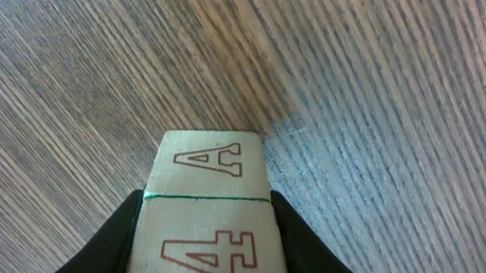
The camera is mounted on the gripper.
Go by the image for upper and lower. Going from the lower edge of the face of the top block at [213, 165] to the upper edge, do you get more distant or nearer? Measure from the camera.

More distant

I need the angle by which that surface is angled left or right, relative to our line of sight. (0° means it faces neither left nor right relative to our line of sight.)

1° right

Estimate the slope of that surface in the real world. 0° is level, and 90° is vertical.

87°

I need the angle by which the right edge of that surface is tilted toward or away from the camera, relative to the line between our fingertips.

0°

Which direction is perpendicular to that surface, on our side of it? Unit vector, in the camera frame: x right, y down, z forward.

x=0.06, y=-0.83, z=-0.55

